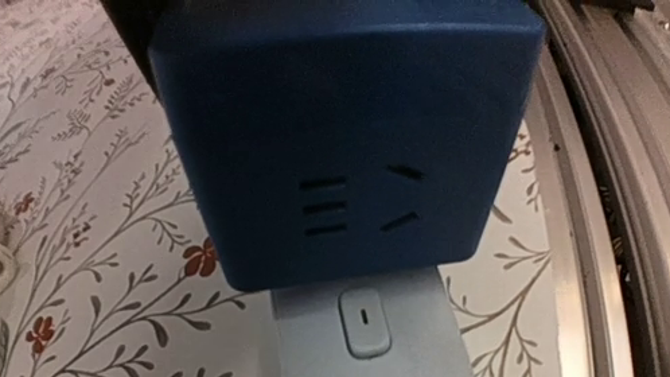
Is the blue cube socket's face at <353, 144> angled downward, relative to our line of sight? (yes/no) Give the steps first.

Normal (right, down, forward): (0.15, 0.66, -0.74)
Result: Yes.

